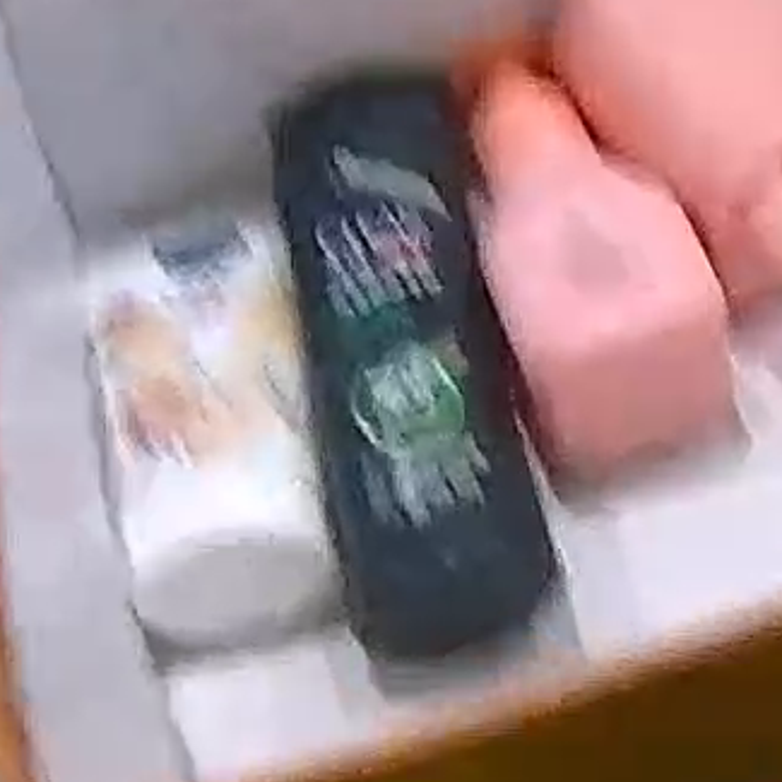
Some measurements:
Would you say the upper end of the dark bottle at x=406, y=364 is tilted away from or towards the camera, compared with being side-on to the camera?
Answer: Away from the camera.
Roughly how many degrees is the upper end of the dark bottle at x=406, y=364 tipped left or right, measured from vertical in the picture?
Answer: Left by 11°.
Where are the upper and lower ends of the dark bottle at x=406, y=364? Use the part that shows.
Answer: x=358, y=73 and x=470, y=652
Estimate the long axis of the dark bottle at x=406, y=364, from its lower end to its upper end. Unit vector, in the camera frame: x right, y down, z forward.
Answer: (-0.15, -0.79, 0.60)
